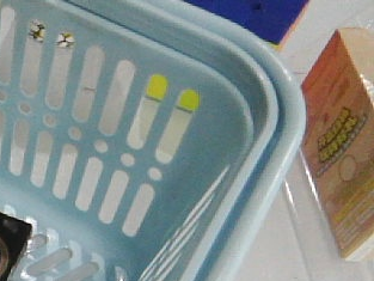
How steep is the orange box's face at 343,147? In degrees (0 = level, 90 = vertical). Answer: 90°.
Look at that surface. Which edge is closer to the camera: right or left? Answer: The right edge.
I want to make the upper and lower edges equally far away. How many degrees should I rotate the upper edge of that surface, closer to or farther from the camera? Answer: Turn it closer to the camera by 6°.
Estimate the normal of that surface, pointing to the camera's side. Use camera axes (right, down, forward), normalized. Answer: (-0.93, -0.04, -0.36)
